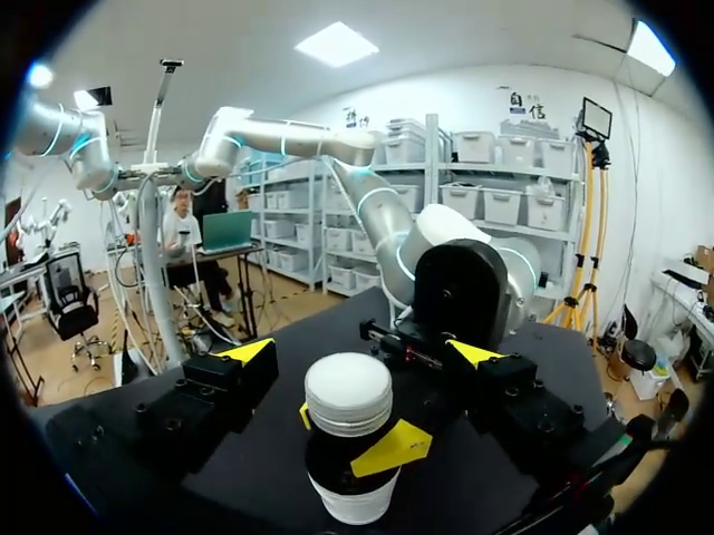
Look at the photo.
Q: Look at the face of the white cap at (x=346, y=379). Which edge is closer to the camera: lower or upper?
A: Lower.
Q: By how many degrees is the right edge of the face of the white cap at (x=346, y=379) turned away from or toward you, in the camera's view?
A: 2° toward.
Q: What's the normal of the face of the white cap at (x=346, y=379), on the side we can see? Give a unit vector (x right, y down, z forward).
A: (0.01, -0.95, -0.30)
